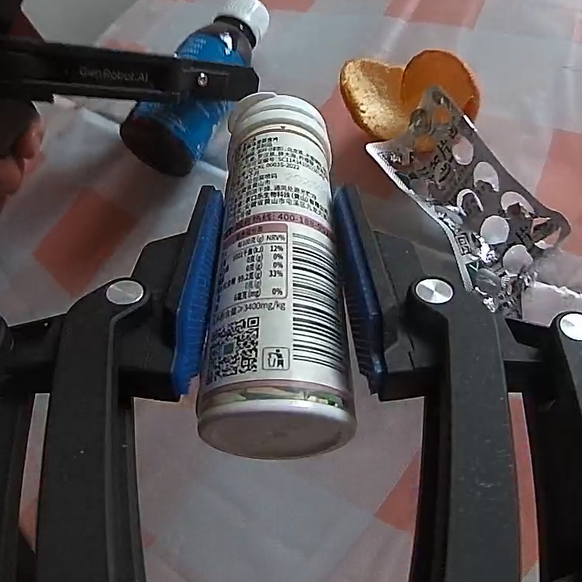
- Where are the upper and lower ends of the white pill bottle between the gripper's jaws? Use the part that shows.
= (285, 93) and (267, 458)
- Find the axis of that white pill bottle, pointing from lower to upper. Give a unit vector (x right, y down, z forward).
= [0.02, -0.82, 0.57]
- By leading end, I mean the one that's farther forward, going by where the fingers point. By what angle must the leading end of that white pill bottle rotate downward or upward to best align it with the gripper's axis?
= turn it down by 16 degrees
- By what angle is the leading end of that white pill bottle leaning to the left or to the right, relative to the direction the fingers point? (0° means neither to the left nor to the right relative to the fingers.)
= right by 3 degrees
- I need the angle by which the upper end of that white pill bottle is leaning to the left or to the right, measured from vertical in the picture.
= right by 3 degrees
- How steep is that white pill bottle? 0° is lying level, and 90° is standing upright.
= 12 degrees
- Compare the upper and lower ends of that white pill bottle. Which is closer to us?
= lower
